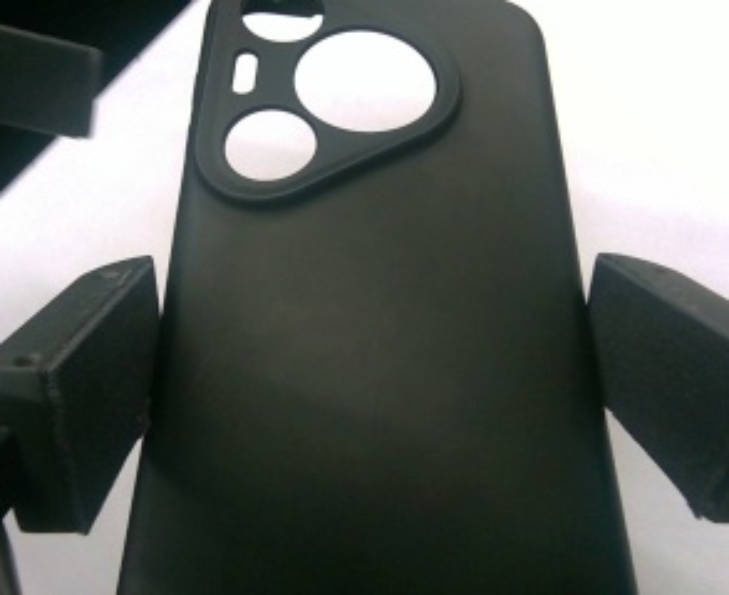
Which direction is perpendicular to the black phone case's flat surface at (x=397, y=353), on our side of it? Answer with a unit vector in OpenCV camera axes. x=0.08, y=-0.37, z=-0.92
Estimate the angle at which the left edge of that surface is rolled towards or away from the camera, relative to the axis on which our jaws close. 1 degree towards
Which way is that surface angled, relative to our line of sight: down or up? up
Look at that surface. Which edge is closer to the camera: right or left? left
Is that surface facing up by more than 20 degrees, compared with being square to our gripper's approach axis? yes
